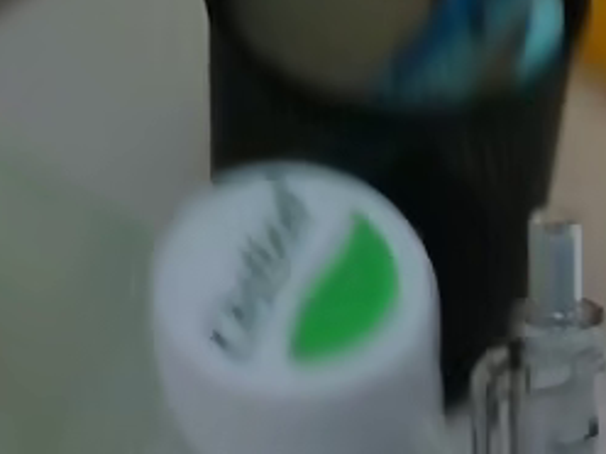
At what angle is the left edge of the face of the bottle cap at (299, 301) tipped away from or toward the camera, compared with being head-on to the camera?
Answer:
Away from the camera by 1°
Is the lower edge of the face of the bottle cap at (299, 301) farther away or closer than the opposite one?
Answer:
Closer
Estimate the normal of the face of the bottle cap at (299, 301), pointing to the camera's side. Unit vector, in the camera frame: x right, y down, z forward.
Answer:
x=-0.02, y=-0.74, z=-0.68
